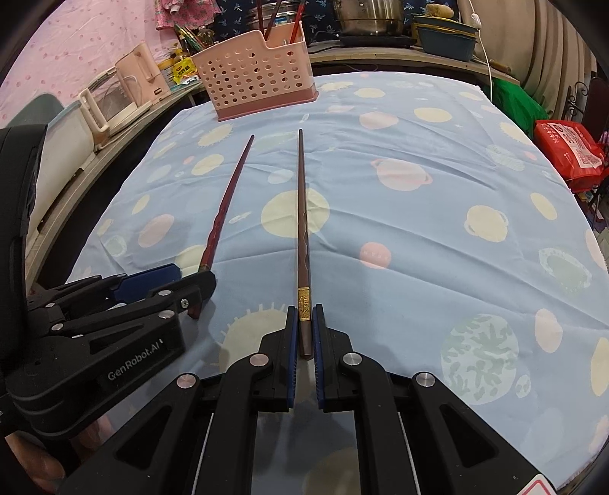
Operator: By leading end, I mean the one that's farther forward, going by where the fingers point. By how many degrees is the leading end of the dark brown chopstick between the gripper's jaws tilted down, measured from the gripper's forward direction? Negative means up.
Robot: -39
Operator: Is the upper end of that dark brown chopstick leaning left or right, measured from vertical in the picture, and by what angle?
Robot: 1° left.
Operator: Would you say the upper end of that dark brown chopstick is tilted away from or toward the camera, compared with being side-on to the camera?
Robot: Away from the camera.
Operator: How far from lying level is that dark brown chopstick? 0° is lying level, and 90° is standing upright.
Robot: 1°.
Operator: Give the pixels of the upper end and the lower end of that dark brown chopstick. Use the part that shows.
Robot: (300, 129) and (305, 359)
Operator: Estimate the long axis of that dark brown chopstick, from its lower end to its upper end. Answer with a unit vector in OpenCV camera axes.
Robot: x=-0.02, y=-0.79, z=0.61
